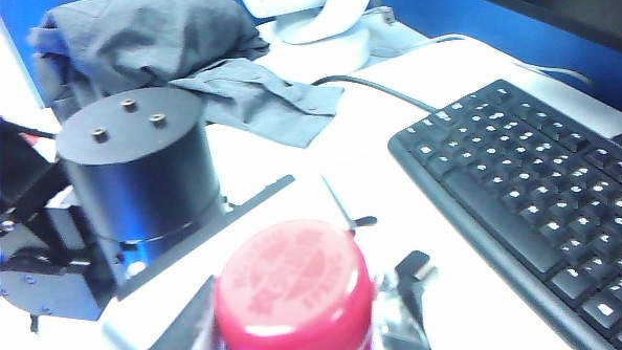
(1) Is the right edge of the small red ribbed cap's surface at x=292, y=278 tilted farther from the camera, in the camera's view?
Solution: no
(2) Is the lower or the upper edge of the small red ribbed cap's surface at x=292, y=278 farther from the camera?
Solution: the upper edge
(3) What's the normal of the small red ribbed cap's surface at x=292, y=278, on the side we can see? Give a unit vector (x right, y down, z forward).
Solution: [-0.09, -0.78, -0.62]
